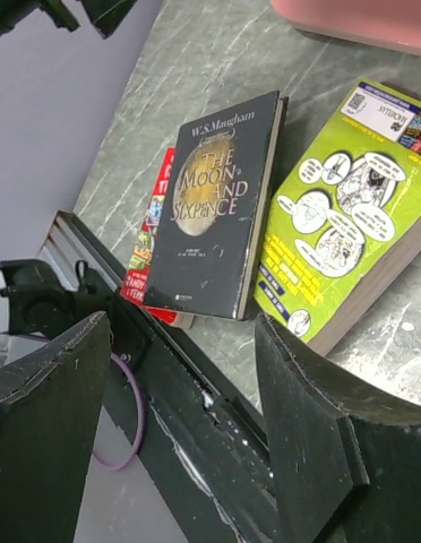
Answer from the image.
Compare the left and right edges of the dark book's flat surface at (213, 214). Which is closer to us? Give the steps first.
Normal (right, down, forward): x=-0.72, y=-0.23, z=-0.66
Result: right
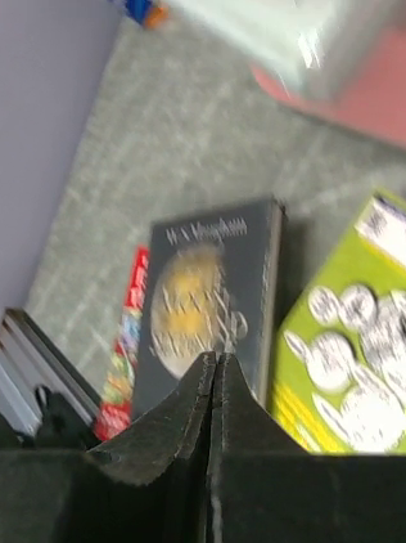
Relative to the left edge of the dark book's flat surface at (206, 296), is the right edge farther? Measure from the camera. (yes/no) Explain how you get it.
Normal (right, down, forward): x=-0.73, y=-0.20, z=-0.65
Result: no
